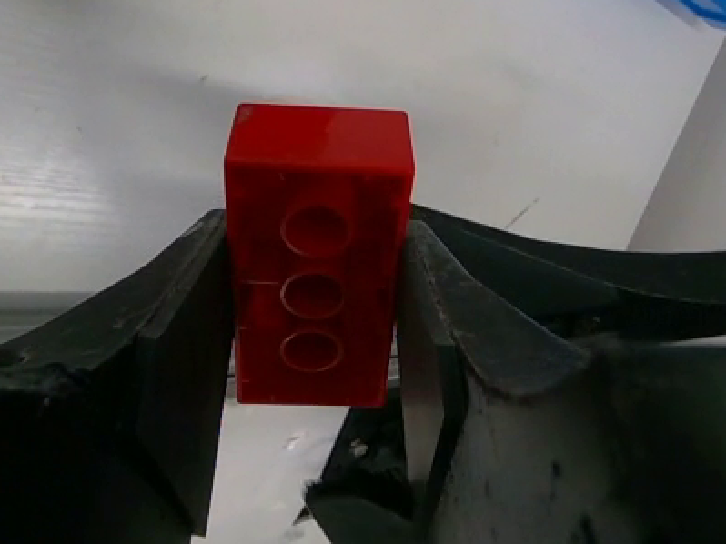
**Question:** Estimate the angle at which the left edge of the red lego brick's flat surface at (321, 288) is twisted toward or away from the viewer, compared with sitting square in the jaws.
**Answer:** toward the viewer by 2 degrees

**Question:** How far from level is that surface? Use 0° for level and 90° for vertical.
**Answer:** 39 degrees

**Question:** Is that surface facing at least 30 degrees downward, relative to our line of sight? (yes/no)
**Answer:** yes

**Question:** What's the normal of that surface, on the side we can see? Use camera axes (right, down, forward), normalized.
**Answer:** (0.04, 0.68, -0.73)

